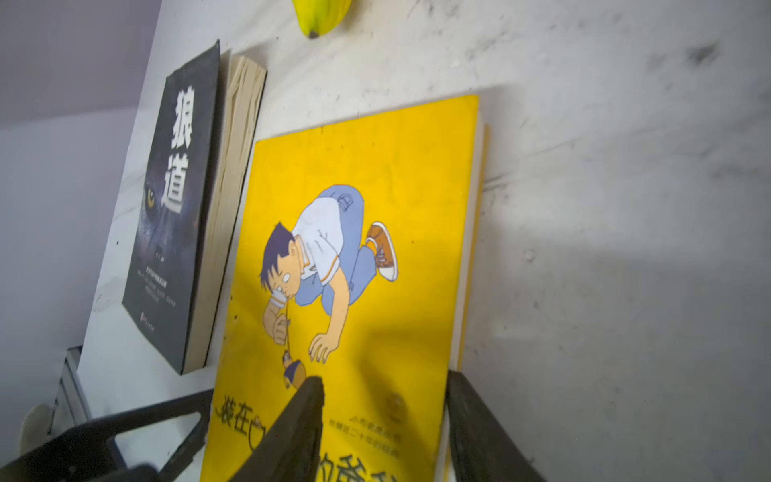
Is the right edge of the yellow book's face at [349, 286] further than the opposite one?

nope

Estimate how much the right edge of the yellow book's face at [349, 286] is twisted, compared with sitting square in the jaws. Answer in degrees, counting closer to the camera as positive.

33

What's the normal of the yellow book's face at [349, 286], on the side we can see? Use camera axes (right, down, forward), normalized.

x=-0.53, y=-0.11, z=-0.84

